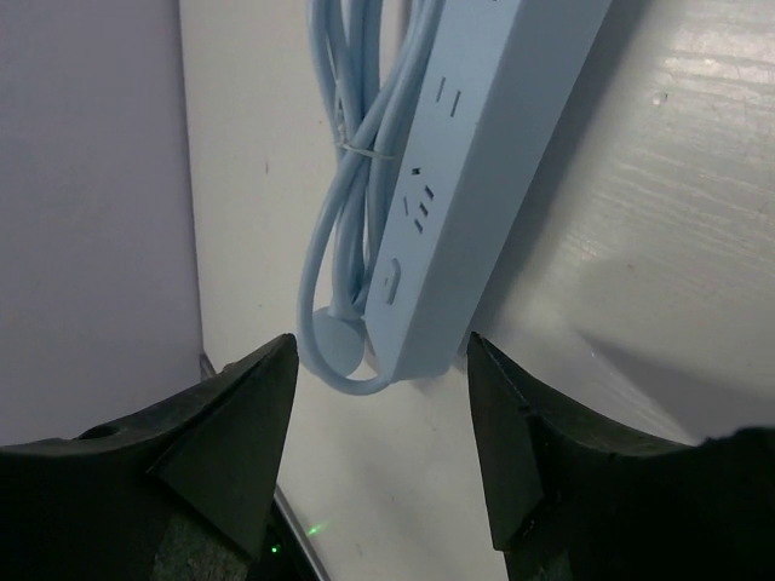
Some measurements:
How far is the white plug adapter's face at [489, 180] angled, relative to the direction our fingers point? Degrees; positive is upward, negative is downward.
9
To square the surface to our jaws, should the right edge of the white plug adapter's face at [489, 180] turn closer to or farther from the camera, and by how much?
turn it 17° closer to the camera
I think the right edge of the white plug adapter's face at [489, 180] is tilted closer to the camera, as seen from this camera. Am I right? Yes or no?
no
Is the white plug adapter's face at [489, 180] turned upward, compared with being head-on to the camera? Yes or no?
no
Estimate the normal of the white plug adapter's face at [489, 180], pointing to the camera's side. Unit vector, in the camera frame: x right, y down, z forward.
x=0.26, y=0.64, z=-0.73
